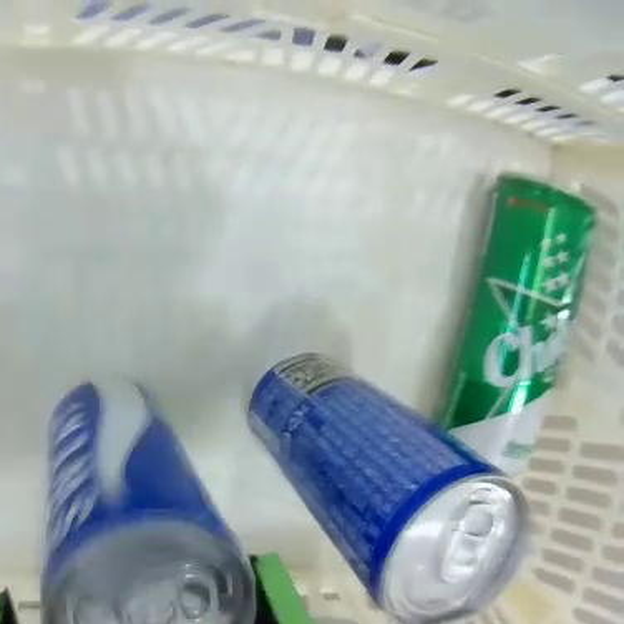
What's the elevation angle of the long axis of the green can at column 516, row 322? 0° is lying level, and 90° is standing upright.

2 degrees

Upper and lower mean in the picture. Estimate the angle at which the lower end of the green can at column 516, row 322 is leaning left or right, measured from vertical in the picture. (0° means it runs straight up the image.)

left by 13 degrees

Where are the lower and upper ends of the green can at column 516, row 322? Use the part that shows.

column 475, row 460 and column 542, row 181

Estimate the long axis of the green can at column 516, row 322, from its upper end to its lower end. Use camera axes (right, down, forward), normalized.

[-0.23, 0.97, 0.08]

